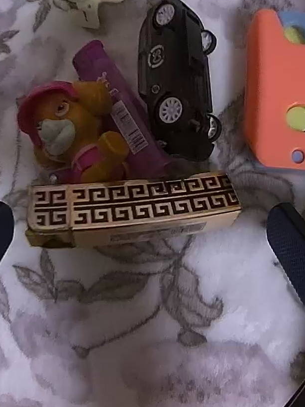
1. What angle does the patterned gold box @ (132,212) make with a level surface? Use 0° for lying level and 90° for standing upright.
27°
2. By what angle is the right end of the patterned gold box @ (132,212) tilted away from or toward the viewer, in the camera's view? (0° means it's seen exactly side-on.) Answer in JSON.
{"direction": "away", "degrees": 7}
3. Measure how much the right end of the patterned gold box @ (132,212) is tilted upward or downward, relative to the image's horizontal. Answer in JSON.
{"direction": "up", "degrees": 5}
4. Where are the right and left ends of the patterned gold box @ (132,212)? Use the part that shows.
(239,198) and (25,218)
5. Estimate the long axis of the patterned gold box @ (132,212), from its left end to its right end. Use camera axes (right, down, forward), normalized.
(0.98, -0.10, 0.17)
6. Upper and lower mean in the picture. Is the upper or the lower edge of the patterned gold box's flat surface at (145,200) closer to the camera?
the lower edge
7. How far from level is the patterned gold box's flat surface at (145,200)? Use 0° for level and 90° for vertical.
39°
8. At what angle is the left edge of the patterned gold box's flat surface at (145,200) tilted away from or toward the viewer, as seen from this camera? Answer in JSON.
{"direction": "toward", "degrees": 6}
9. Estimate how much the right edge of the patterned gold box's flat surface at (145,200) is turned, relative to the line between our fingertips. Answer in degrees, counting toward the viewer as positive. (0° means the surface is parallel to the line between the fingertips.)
-4
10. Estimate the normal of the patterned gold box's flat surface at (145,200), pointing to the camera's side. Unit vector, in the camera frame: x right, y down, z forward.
(0.11, -0.52, -0.85)
